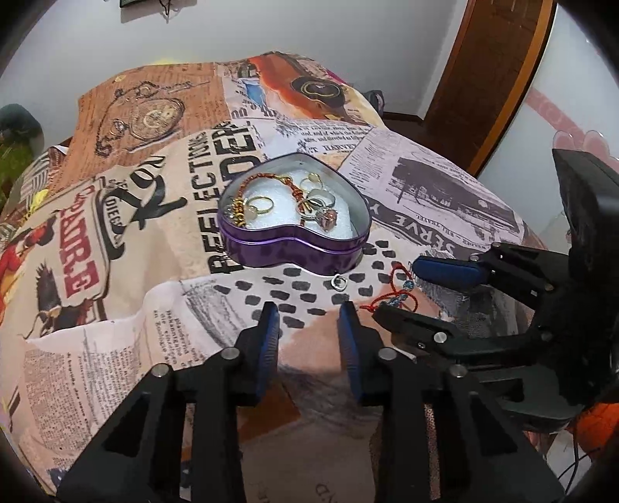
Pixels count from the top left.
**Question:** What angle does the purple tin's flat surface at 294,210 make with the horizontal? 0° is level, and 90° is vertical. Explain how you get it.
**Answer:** Normal (right, down, forward): [0.16, -0.61, -0.78]
Up: [0.15, -0.62, -0.77]
Result: 1 degree.

